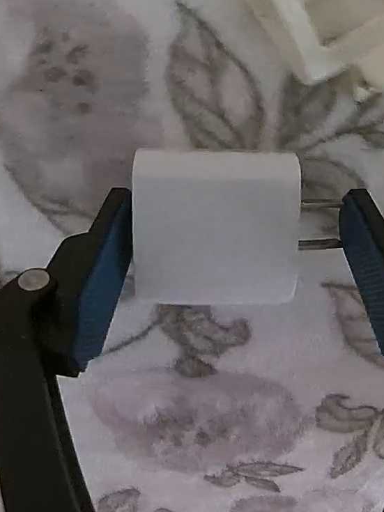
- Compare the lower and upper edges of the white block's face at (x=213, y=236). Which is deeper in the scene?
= The lower edge
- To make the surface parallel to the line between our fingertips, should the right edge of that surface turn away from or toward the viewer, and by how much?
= Turn it away from the viewer by 1°
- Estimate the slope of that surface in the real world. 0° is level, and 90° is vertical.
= 3°
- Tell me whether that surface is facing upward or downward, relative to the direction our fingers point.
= Upward
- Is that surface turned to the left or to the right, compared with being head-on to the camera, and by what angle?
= To the left by 3°
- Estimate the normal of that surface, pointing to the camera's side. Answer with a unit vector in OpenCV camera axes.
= (-0.09, 0.32, -0.94)
